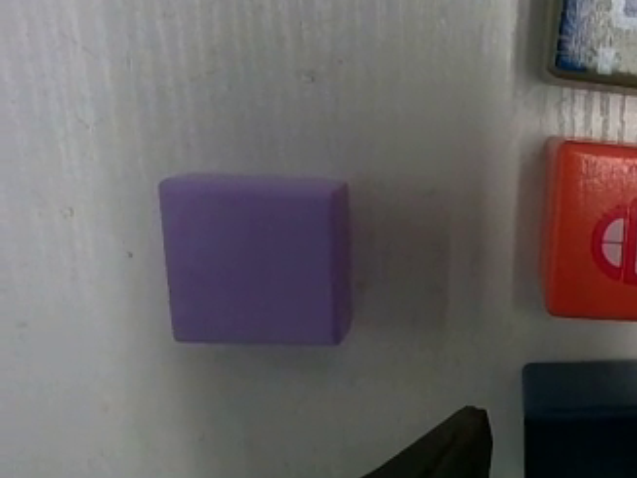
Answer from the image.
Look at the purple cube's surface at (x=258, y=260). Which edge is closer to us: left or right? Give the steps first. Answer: Normal (right, down, forward): x=-0.22, y=0.14, z=-0.96
Result: The right edge.
